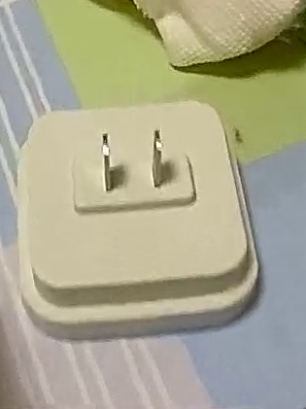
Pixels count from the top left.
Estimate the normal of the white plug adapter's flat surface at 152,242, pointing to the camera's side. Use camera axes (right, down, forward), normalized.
x=-0.07, y=-0.43, z=-0.90
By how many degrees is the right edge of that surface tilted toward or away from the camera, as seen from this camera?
toward by 4 degrees
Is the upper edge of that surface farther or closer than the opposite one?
farther
